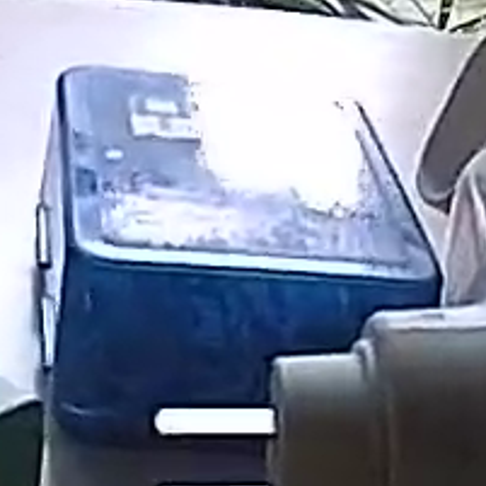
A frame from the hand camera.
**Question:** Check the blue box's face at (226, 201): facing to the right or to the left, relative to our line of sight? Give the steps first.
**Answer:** Normal (right, down, forward): [0.12, -0.91, -0.41]
Result: To the right.

